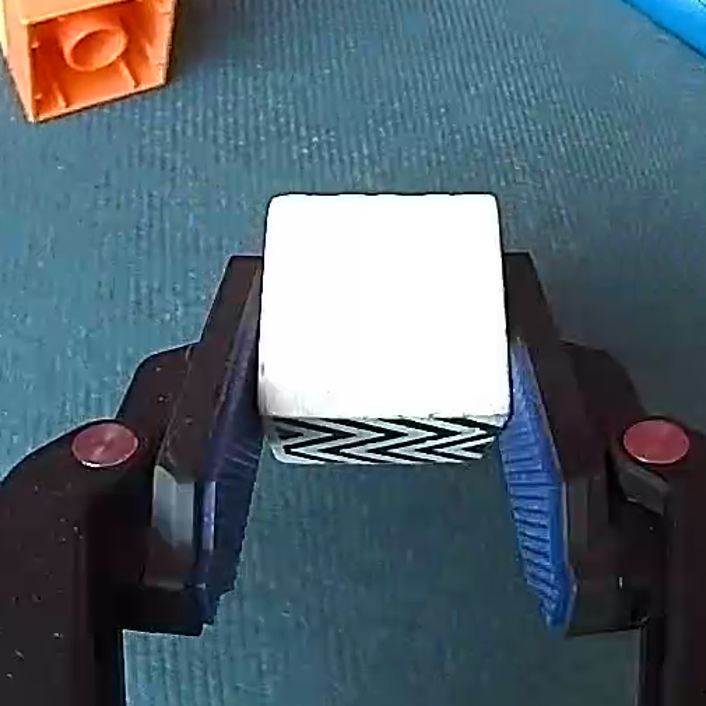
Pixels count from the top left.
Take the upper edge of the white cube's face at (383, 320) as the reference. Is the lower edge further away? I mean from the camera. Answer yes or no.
no
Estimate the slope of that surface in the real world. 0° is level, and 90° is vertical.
16 degrees
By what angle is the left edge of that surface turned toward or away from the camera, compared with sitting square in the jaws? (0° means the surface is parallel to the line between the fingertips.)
1 degree toward
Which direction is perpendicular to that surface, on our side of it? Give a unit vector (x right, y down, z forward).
x=-0.01, y=-0.26, z=-0.96
